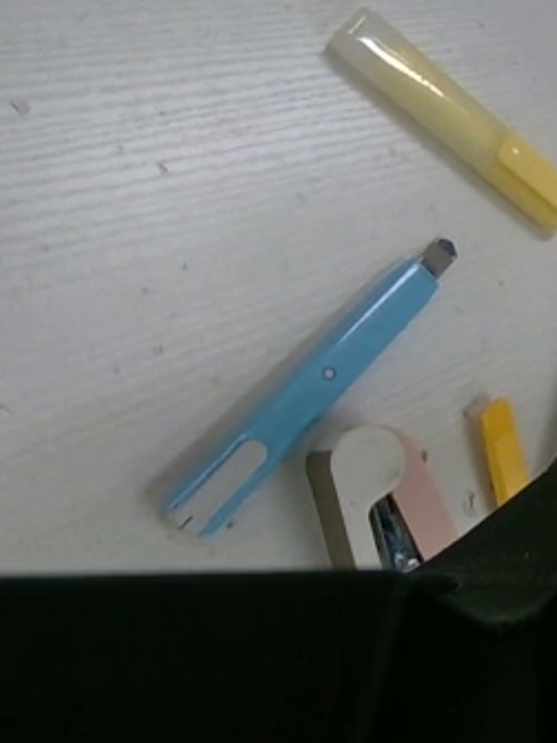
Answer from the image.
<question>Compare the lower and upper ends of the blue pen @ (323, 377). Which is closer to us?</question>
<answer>The lower end</answer>
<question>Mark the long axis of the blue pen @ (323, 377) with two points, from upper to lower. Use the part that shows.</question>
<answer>(451, 244) and (179, 526)</answer>
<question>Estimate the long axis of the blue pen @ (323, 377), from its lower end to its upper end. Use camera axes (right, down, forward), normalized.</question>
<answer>[0.65, -0.71, 0.27]</answer>
